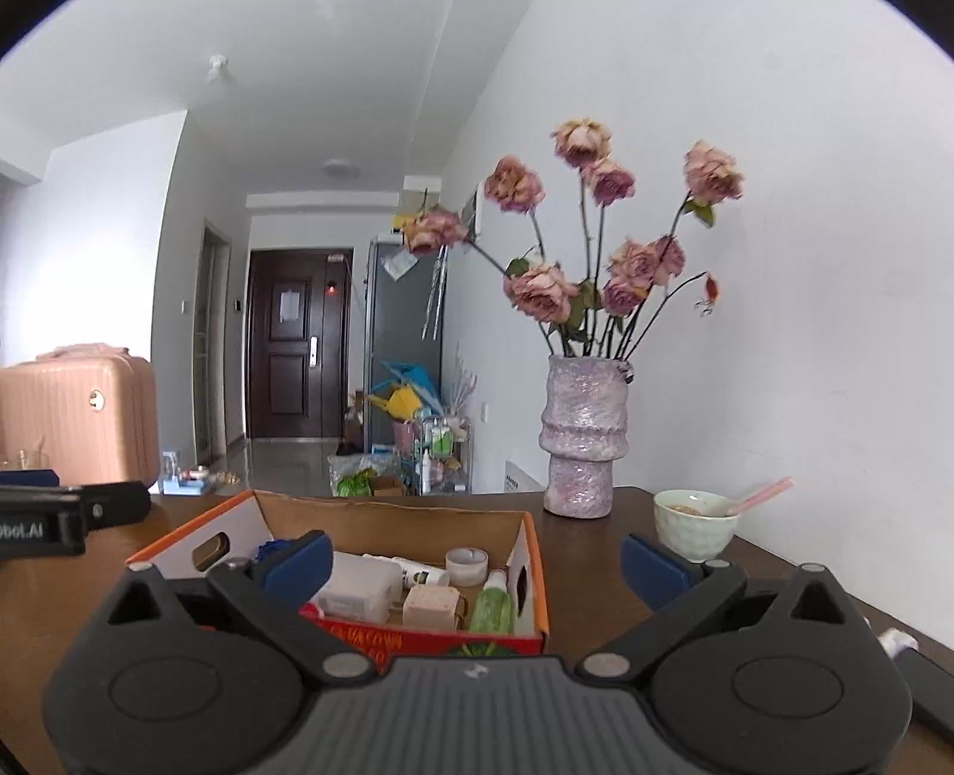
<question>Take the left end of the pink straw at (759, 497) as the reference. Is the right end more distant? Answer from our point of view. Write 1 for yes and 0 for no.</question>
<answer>0</answer>
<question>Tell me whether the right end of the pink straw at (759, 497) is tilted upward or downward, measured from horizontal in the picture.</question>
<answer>upward</answer>
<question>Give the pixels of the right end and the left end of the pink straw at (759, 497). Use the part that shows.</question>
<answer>(792, 479) and (726, 514)</answer>
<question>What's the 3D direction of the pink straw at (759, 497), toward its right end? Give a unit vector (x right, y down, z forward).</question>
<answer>x=0.45, y=-0.56, z=-0.70</answer>
